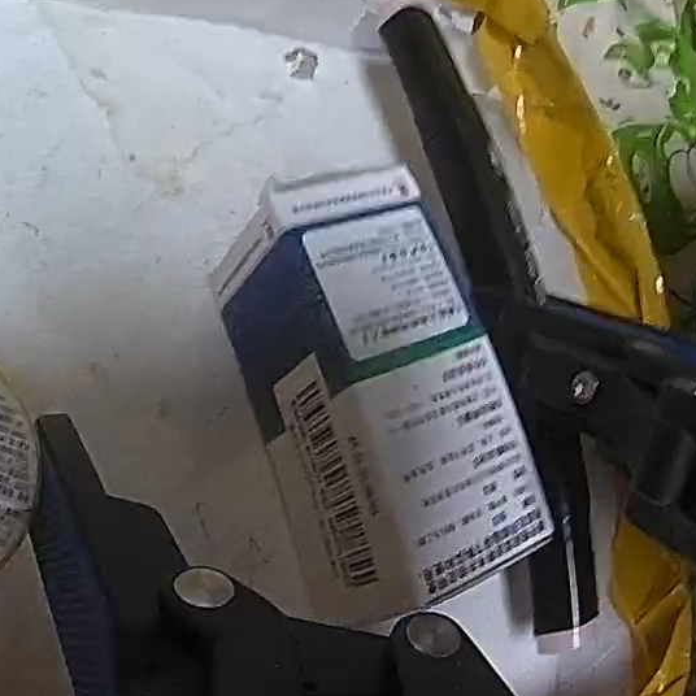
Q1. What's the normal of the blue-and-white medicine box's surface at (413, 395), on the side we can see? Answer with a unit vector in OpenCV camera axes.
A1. [0.46, -0.36, -0.81]

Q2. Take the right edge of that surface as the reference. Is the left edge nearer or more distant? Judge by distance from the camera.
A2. Nearer.

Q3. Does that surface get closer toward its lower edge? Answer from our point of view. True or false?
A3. True.

